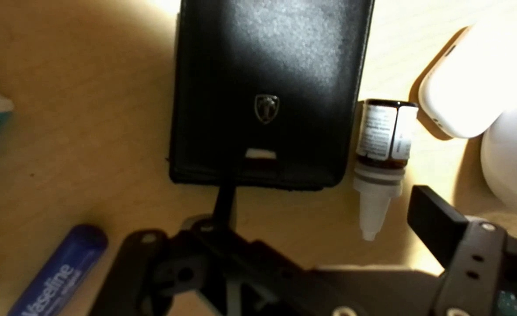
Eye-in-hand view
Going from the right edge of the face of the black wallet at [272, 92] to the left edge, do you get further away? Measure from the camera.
No.
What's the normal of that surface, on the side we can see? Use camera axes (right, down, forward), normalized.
[0.13, 0.20, -0.97]
